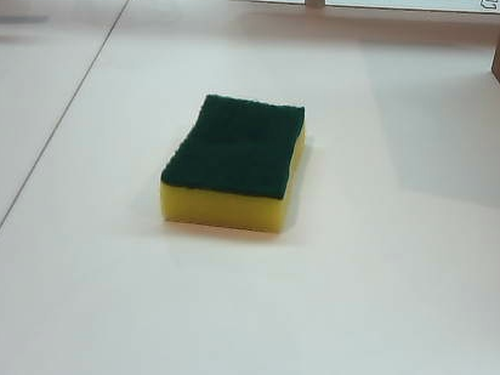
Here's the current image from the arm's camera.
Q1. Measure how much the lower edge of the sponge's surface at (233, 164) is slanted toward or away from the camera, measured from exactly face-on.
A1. Toward by 55°.

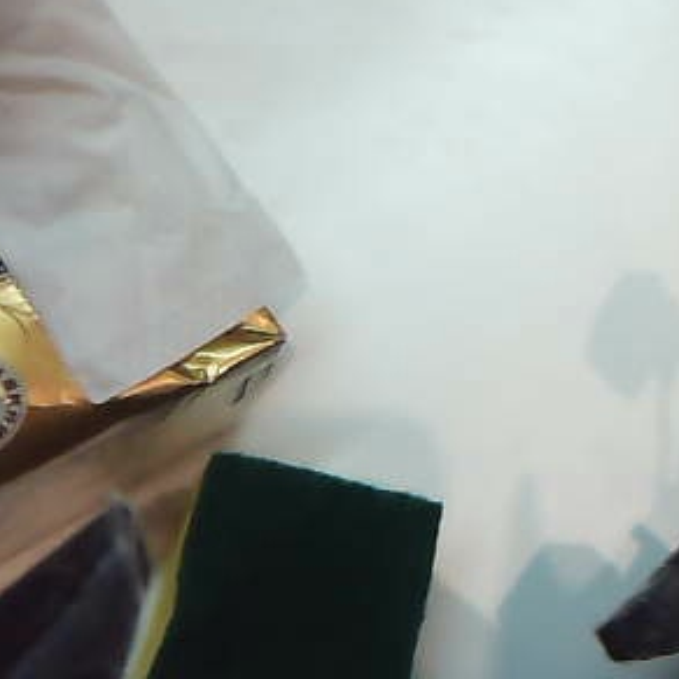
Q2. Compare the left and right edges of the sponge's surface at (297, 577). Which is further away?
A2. Right.

